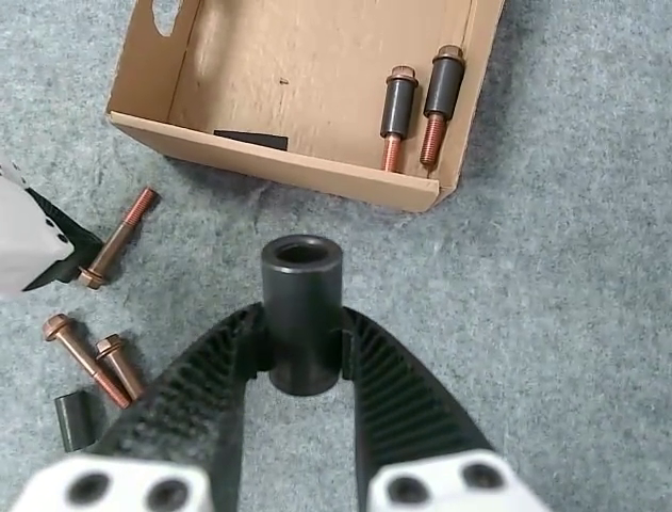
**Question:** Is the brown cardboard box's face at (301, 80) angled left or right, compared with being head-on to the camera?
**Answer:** left

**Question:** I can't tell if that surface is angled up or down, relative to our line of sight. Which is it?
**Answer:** up

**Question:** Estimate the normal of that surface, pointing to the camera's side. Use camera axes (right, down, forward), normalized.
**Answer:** [-0.08, -0.09, -0.99]

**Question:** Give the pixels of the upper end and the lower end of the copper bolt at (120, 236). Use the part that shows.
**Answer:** (152, 189) and (86, 286)

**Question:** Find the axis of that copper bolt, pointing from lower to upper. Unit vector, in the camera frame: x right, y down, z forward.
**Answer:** [0.52, -0.85, 0.12]

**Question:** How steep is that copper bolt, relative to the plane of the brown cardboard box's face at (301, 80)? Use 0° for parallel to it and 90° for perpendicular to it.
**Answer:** 5 degrees

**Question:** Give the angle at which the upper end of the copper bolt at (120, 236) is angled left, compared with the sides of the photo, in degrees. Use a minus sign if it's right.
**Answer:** -35

